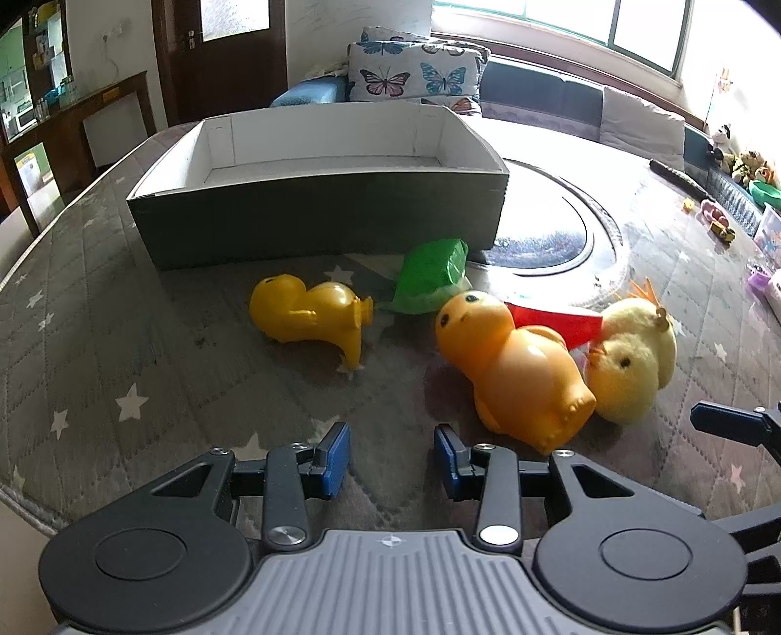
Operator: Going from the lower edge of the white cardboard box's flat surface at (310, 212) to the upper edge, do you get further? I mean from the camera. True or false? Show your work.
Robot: Normal (right, down, forward): [0.12, 0.76, -0.63]
Result: false
